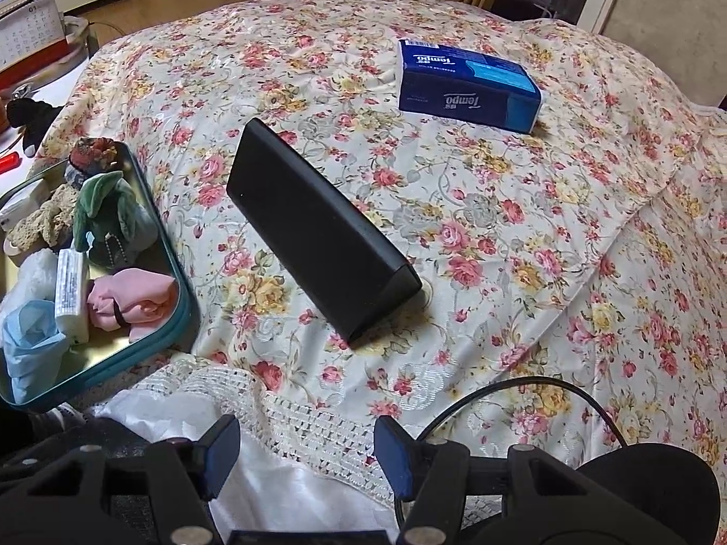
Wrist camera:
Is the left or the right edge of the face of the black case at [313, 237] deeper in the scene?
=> left
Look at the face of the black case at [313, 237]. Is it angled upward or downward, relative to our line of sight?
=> down
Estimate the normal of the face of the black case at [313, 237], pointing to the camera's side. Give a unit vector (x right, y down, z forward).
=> (-0.65, 0.21, -0.73)
